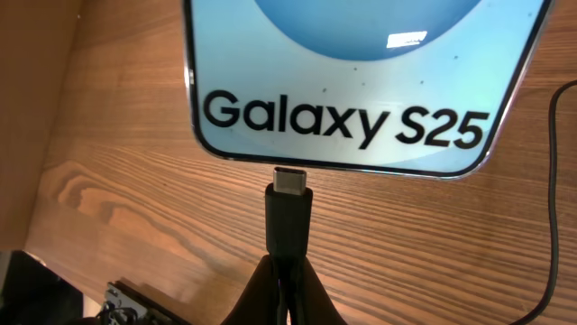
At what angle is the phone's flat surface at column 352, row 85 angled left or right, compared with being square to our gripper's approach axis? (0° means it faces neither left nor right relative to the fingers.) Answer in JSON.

{"direction": "left", "degrees": 5}

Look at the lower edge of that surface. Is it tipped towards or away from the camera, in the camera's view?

Away

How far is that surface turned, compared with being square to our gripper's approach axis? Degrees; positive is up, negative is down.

0

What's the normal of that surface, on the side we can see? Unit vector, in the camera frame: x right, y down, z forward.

[-0.09, 0.41, -0.91]

